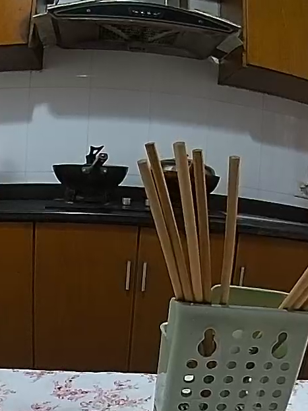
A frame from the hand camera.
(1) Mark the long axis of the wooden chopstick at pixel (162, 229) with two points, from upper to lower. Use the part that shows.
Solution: (142, 159) and (180, 300)
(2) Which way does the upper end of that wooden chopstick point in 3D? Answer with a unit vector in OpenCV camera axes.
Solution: [-0.24, -0.90, -0.36]
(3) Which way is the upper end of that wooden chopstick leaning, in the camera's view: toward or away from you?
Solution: toward
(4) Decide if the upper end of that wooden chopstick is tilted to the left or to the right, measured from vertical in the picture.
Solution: left
